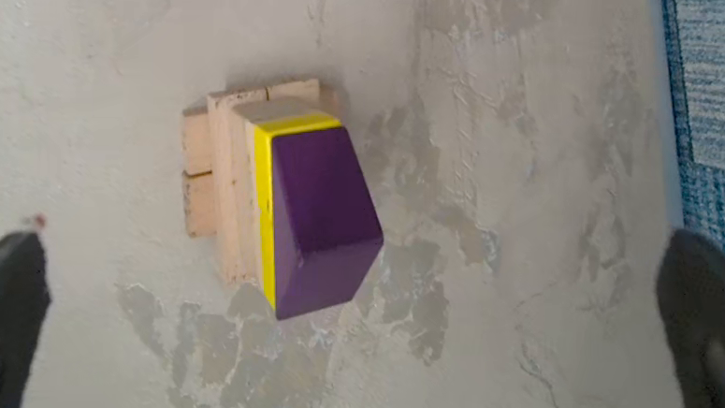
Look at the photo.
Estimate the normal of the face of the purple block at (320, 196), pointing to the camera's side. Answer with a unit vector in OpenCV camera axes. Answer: x=0.21, y=-0.45, z=-0.87
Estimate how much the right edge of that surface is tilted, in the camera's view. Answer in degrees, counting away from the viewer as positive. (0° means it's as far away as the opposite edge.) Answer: 11
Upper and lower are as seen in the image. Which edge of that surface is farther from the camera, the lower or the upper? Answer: Upper.
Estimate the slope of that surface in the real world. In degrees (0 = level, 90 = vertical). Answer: 43°.
